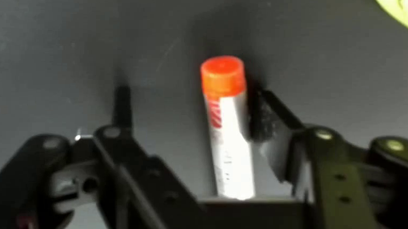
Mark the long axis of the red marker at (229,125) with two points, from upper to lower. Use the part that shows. (222,55) and (237,199)
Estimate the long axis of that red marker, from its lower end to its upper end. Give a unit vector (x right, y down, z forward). (-0.10, -0.84, -0.53)
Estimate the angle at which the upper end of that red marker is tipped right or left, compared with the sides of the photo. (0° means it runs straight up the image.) Left by 6°
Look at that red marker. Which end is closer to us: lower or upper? The upper end
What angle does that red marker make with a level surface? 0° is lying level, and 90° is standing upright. 4°
